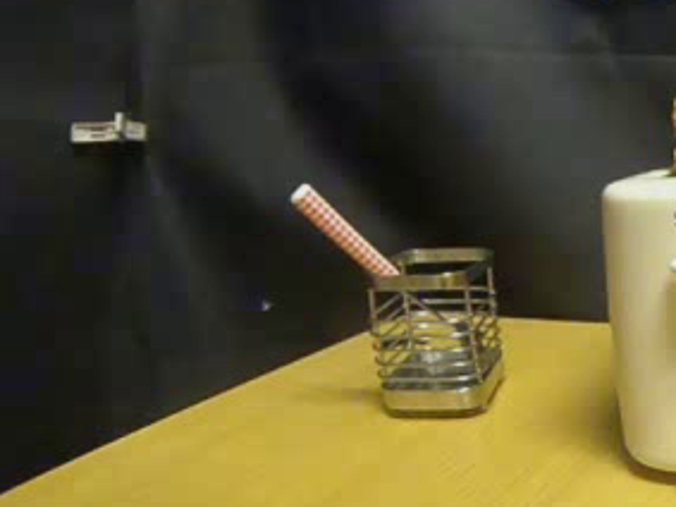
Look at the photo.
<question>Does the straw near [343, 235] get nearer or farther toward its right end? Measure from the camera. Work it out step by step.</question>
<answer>Ends: right [391, 278]; left [296, 190]
Axis, left to right (right, down, forward): [0.68, 0.61, 0.40]
Result: Farther.</answer>
